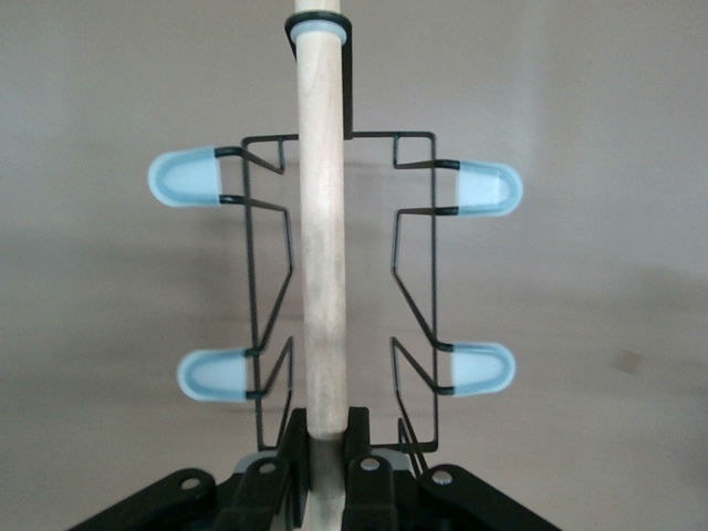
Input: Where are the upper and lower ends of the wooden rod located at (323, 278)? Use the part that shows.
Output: (318, 31) and (329, 530)
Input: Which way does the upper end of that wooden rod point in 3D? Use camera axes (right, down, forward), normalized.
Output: (-0.02, -1.00, -0.07)
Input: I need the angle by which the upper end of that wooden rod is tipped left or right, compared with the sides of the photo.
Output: left by 1°
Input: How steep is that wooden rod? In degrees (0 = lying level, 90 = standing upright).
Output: 4°
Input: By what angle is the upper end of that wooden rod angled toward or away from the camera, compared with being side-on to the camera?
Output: toward by 8°
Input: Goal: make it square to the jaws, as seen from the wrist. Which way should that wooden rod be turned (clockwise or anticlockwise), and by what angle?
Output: 0°
